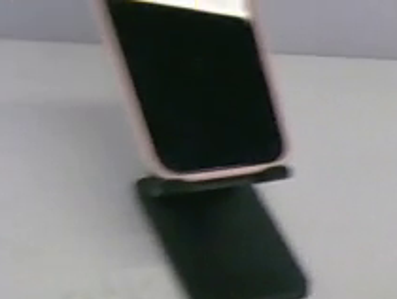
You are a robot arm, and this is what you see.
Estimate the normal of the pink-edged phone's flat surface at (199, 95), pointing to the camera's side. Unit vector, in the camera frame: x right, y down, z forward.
[0.17, -0.09, -0.98]
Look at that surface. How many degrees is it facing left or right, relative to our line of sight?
right by 10°
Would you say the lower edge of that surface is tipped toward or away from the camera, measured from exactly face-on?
toward
